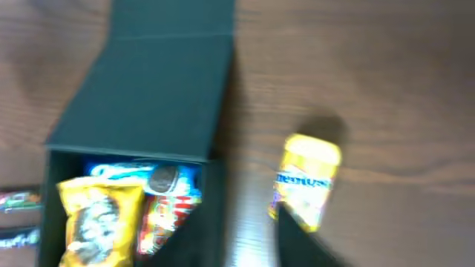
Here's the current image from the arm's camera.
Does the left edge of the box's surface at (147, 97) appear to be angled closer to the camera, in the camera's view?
No.
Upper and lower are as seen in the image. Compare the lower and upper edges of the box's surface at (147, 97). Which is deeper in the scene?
The upper edge.
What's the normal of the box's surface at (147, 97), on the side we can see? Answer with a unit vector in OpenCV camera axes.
(-0.16, -0.49, -0.86)
